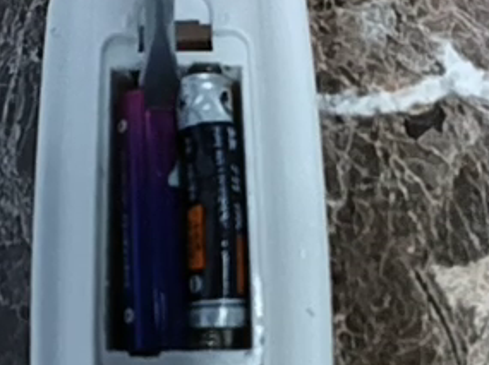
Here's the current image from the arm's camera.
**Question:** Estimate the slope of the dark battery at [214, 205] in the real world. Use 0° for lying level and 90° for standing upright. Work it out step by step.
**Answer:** Ends: lower [223, 347]; upper [203, 64]
Axis, upper to lower (right, down, forward): (0.08, 0.97, -0.25)
Up: (-0.23, 0.00, -0.97)
Result: 13 deg

